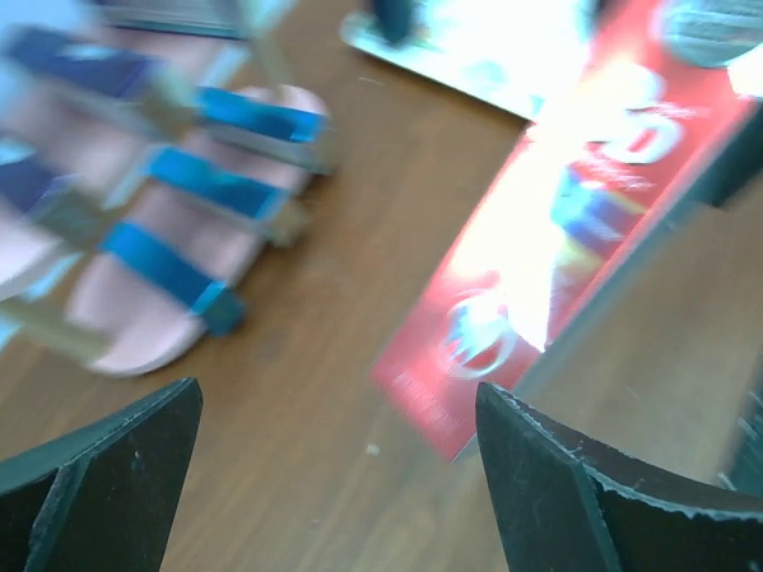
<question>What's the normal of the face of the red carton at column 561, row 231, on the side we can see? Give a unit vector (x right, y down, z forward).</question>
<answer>(-0.58, -0.09, -0.81)</answer>
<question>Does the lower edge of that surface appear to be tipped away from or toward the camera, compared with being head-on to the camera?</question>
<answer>Toward.</answer>
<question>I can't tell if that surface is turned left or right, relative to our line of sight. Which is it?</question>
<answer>Left.</answer>
